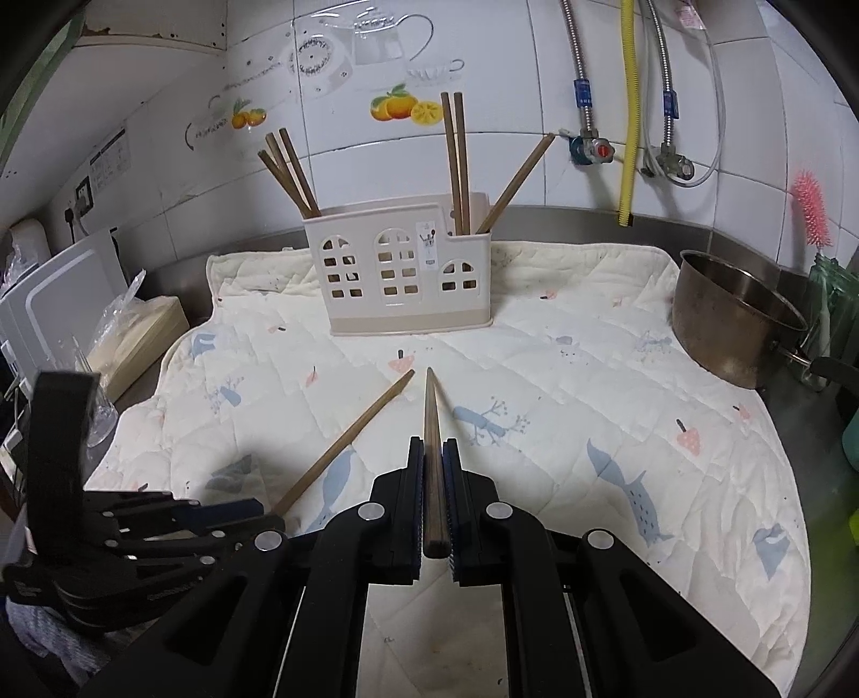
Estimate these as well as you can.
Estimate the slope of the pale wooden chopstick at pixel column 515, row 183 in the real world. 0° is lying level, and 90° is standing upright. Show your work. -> Ends: lower column 479, row 236; upper column 552, row 132
Axis, upper to lower (right, down, forward): x=-0.38, y=0.49, z=0.78
Up: x=-0.09, y=-0.83, z=-0.54
Result: 53°
